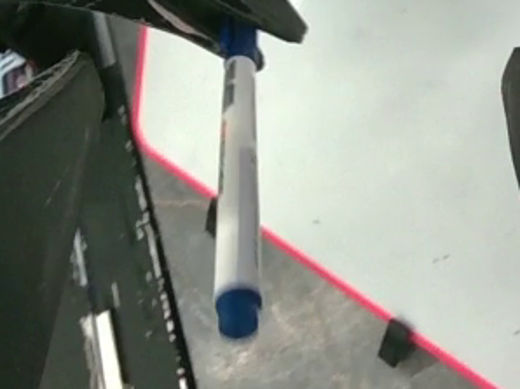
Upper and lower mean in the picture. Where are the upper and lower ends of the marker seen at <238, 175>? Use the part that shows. <241, 25> and <236, 339>
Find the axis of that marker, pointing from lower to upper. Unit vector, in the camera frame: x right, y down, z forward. [-0.02, -0.67, 0.74]
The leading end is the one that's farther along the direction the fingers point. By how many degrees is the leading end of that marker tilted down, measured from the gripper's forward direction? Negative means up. 24
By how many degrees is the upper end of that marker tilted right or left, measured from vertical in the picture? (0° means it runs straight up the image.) Right by 1 degree.
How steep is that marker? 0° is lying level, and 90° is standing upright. 26 degrees.
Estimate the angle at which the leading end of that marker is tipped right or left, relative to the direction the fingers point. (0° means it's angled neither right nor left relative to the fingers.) Left by 5 degrees.
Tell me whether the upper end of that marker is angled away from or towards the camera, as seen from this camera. Away from the camera.
